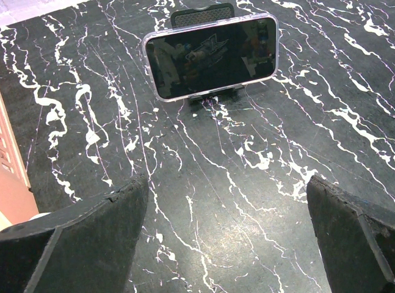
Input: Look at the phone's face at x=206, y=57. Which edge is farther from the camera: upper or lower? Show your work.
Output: Normal (right, down, forward): x=0.22, y=0.56, z=-0.80
Result: lower
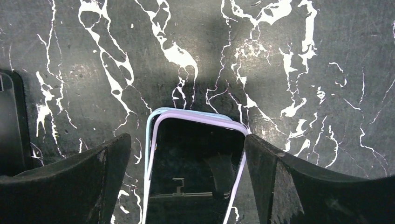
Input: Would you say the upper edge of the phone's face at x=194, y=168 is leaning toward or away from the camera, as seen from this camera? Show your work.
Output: Normal (right, down, forward): x=0.00, y=0.27, z=-0.96
Result: toward
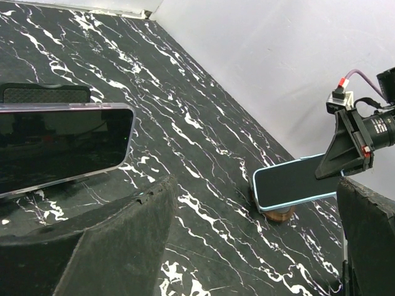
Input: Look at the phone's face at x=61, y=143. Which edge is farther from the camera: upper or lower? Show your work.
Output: Normal (right, down, forward): x=0.76, y=0.43, z=-0.49
Result: lower
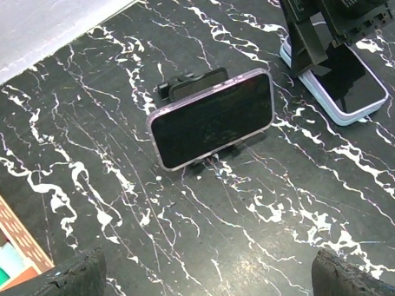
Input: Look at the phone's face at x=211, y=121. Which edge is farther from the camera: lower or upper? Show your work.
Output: Normal (right, down, forward): x=0.41, y=0.46, z=-0.79
Result: lower
